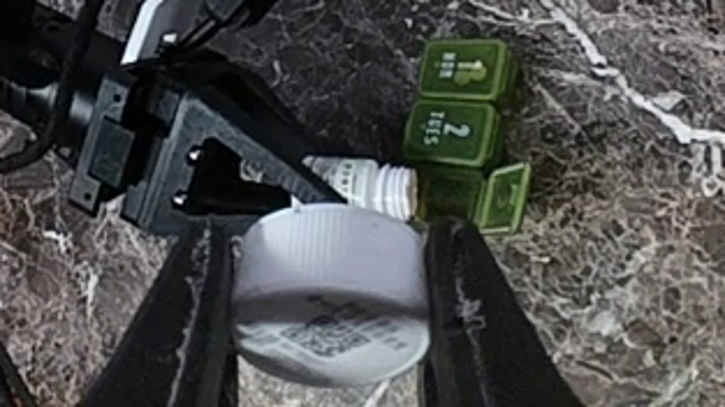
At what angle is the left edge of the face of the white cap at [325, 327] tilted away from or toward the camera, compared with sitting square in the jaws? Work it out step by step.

Normal (right, down, forward): [0.00, 0.73, -0.68]
Line between the fingertips: [1.00, -0.01, 0.04]
Result: away by 2 deg

